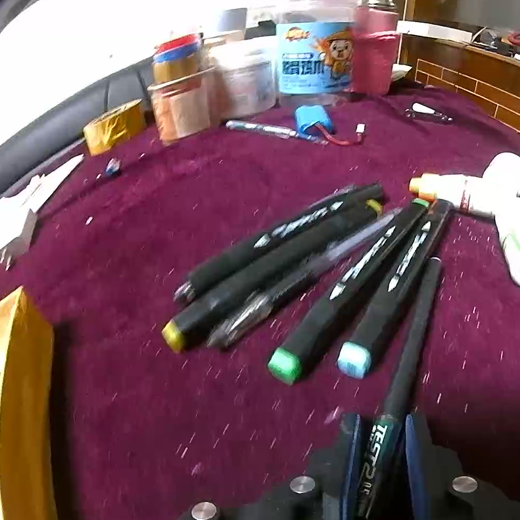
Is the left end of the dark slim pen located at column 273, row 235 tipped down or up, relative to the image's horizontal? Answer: Down.
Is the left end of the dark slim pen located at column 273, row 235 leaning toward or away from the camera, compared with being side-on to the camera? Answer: Toward the camera.
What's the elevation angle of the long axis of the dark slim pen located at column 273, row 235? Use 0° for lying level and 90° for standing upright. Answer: 2 degrees.
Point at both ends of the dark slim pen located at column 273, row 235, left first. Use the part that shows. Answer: column 174, row 299 and column 379, row 182
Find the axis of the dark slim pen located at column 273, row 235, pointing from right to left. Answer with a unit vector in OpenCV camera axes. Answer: x=-0.80, y=0.48, z=-0.36
